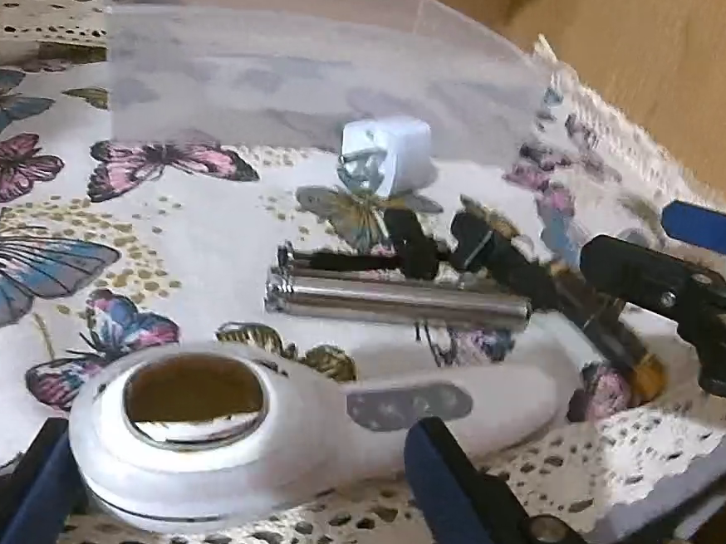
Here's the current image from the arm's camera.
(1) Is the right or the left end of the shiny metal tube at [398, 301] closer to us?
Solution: Left
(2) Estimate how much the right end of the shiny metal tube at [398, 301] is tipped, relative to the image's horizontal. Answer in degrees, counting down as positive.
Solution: 5
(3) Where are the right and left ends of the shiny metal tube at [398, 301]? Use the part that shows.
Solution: [530, 314] and [265, 288]
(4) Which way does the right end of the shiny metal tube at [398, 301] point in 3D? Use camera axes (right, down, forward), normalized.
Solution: x=0.94, y=0.10, z=0.32
